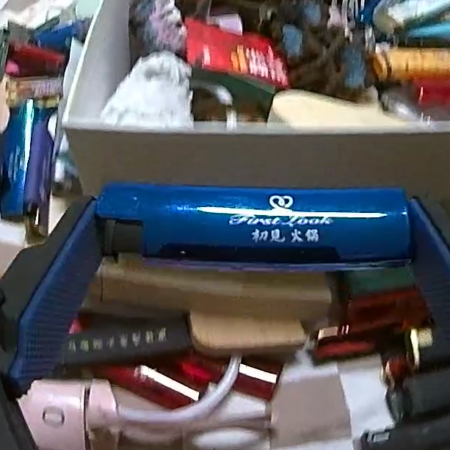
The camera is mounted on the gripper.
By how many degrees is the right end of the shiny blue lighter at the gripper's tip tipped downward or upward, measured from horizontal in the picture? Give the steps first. Ends: right (411, 226); left (94, 218)
Result: 2 degrees down
